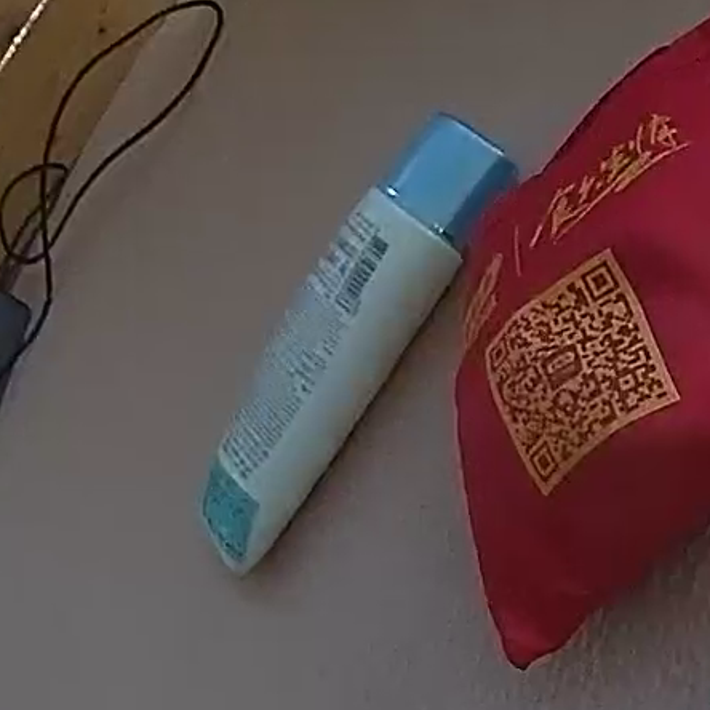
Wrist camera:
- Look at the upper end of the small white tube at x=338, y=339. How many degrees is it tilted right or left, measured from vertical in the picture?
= 32 deg right.
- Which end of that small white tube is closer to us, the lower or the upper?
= Upper.
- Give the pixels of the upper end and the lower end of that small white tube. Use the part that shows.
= x=481, y=134 and x=218, y=558
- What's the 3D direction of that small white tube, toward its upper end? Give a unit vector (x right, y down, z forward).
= (0.55, -0.82, -0.16)
